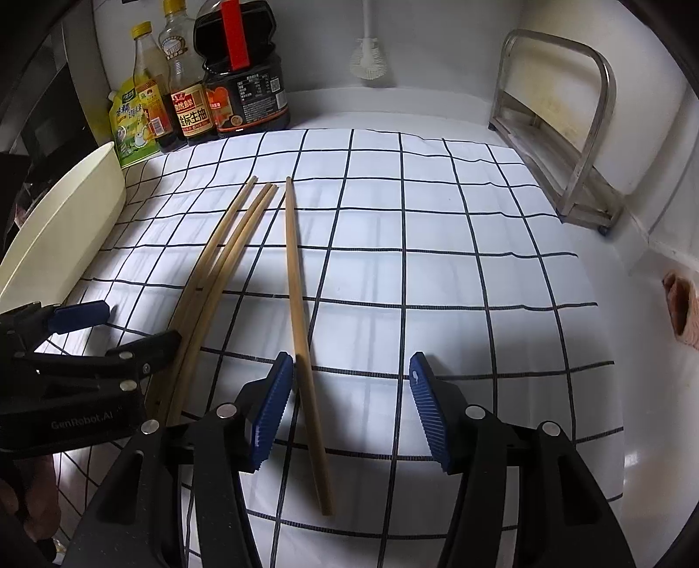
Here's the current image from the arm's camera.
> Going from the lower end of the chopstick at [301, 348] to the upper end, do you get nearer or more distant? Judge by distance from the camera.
more distant
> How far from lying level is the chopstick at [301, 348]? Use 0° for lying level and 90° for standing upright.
0°
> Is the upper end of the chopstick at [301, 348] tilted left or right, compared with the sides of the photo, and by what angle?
7° left
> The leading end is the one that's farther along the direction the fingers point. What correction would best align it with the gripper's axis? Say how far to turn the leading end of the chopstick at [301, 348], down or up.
turn it 43° down
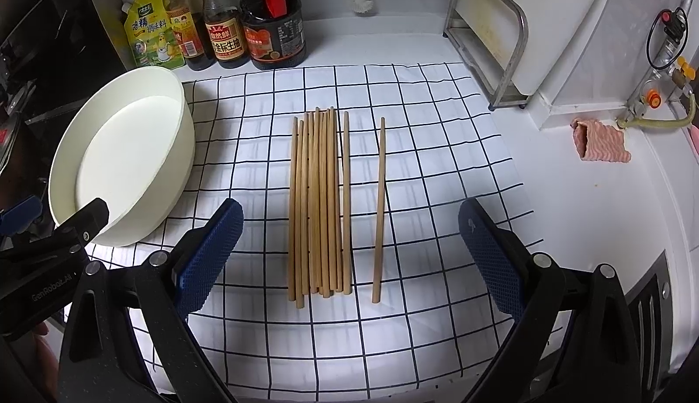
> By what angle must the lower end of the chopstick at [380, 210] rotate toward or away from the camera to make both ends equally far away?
turn it 23° away from the camera
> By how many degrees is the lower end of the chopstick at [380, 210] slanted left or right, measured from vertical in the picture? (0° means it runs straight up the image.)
2° left
